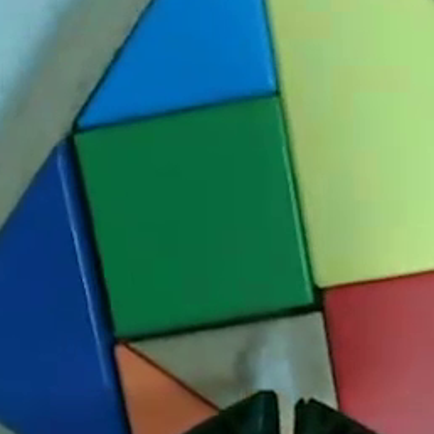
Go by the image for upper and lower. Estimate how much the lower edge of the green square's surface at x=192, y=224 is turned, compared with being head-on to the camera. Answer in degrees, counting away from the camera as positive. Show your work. Normal (right, down, forward): [-0.16, 0.07, -0.98]
Result: 5
